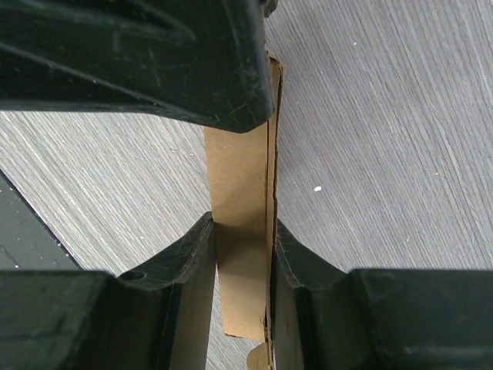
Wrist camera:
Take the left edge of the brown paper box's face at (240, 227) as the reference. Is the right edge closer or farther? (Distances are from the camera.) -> Closer.
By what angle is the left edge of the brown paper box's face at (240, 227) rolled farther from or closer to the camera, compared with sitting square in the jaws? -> 13° farther from the camera.
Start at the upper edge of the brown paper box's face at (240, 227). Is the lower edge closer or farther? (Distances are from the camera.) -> Farther.
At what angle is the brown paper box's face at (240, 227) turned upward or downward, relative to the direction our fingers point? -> 26° upward.
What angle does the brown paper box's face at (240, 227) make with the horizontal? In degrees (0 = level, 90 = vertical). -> 14°.
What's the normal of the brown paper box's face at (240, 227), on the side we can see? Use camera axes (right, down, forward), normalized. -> (-0.24, 0.40, -0.89)
